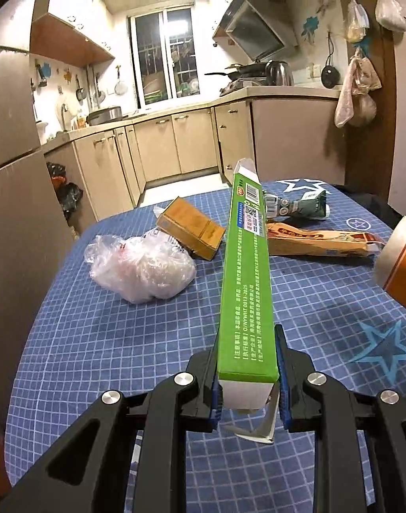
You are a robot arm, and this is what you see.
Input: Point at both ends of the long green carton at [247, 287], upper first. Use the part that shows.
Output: [249, 162] and [246, 411]
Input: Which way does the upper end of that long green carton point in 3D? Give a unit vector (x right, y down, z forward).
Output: (0.13, -0.72, 0.68)
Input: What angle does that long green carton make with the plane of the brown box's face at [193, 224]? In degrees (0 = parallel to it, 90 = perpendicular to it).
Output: 1°
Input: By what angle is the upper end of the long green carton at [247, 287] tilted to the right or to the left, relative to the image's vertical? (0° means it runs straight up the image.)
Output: 1° to the right
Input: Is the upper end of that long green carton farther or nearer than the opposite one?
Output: Farther
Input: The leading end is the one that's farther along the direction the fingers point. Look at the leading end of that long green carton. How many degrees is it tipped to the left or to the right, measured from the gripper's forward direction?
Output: 1° to the right
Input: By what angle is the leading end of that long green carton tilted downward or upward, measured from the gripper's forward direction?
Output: 33° upward
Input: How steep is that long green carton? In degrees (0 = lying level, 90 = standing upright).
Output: 10°
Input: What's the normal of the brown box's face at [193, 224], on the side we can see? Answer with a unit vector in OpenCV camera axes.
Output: (0.48, -0.54, -0.69)
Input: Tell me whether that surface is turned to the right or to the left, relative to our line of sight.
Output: To the right
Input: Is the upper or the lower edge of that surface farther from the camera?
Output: The upper edge
